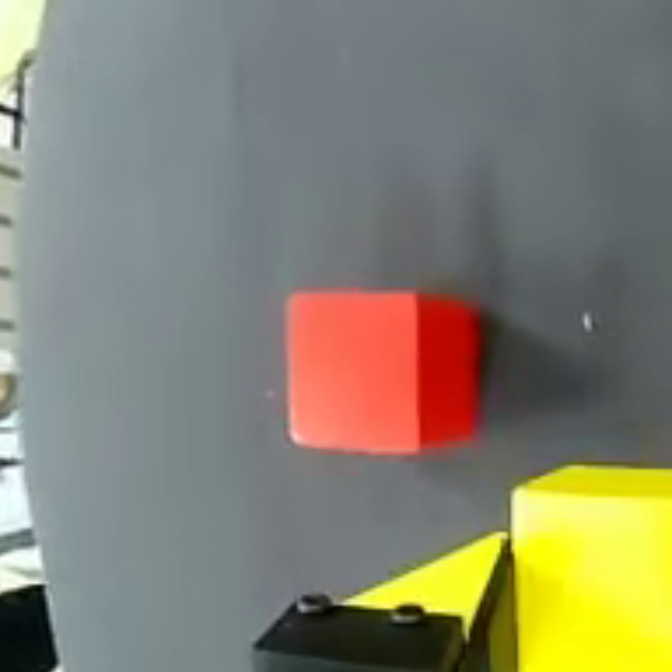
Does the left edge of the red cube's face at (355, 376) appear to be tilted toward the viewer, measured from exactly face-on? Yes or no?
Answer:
No.
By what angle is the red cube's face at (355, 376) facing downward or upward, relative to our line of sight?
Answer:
0°.
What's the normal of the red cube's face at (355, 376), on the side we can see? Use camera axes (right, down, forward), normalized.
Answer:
x=-0.51, y=-0.05, z=-0.86
